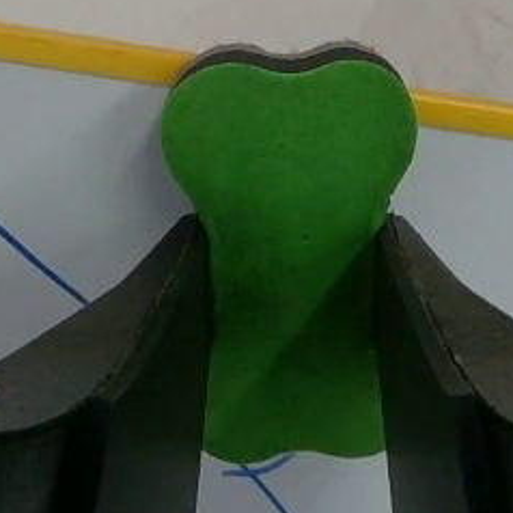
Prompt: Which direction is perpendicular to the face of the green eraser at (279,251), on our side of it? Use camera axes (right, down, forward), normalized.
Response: (0.01, 0.46, -0.89)

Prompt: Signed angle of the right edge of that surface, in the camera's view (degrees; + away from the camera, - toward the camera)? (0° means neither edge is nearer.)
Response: 2

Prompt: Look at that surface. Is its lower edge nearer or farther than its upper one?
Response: Farther.

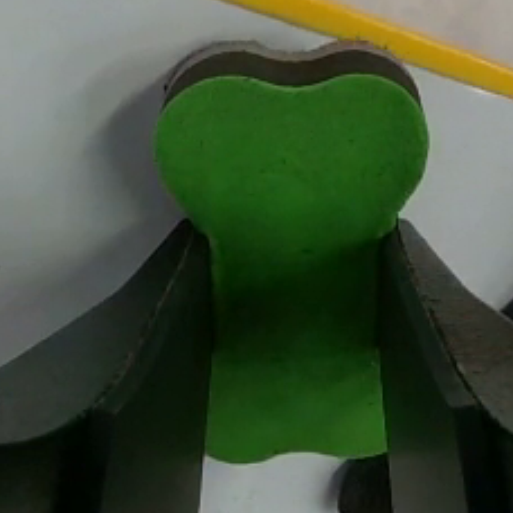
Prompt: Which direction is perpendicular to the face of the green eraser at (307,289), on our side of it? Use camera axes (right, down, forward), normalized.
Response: (0.09, 0.53, -0.84)

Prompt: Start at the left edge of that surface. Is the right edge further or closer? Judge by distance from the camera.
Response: Further.

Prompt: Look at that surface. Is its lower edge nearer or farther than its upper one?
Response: Farther.

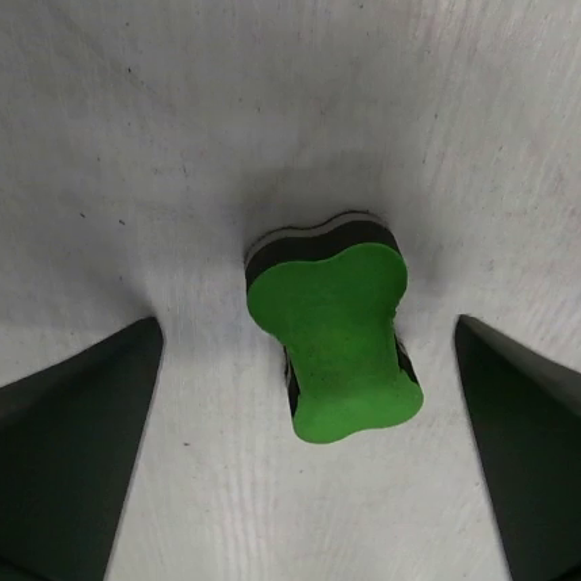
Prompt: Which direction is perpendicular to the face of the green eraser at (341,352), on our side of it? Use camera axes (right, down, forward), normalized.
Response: (0.12, 0.64, -0.76)

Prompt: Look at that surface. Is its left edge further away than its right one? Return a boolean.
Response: False

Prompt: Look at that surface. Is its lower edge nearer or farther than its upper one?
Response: Farther.

